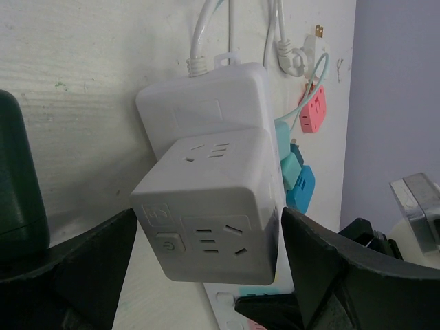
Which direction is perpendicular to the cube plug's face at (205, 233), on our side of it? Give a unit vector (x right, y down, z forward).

[-0.20, 0.47, -0.86]

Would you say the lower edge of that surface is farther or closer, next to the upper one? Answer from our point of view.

Farther.

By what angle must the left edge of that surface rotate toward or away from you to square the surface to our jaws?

Turn it 11 degrees toward me.

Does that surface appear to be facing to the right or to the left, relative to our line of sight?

Left.

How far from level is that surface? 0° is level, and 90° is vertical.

65 degrees.

